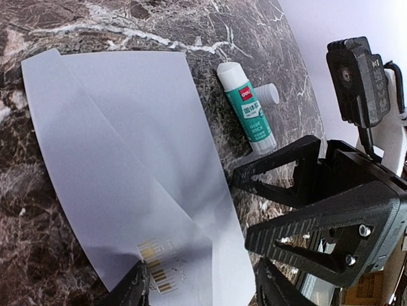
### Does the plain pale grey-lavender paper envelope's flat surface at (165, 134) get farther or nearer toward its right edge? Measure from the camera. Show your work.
Normal (right, down, forward): (0.75, -0.14, -0.65)
Result: farther

